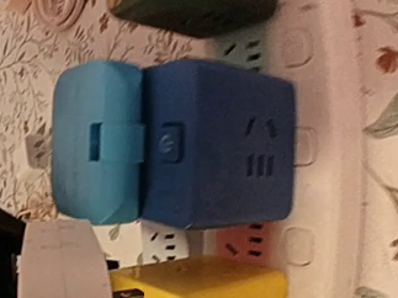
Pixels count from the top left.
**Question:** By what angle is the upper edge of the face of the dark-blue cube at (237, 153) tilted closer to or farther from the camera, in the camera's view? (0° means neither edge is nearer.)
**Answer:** 3° closer to the camera

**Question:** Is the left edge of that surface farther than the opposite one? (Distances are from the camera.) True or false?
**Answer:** False

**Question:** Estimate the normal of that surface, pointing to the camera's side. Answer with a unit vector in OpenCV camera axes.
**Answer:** x=0.68, y=0.03, z=-0.73

